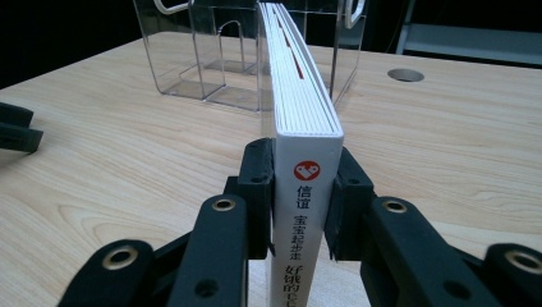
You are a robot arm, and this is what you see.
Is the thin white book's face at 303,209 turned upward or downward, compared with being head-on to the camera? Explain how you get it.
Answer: Normal (right, down, forward): [0.04, 0.52, -0.85]
Result: down
